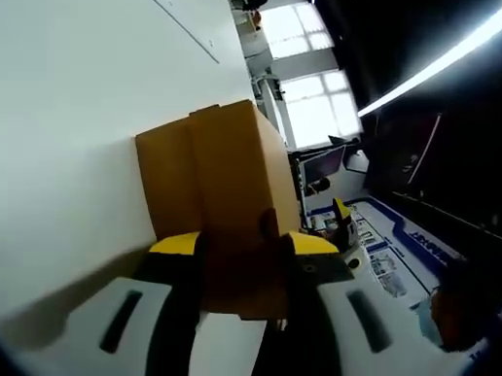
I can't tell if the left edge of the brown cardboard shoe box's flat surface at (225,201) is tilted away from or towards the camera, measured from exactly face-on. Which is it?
Away from the camera
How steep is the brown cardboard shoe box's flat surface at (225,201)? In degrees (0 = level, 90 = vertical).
89°
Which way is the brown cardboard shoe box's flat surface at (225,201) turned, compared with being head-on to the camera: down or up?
Down
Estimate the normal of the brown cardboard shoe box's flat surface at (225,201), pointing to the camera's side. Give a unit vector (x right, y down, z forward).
x=-0.19, y=0.12, z=-0.97
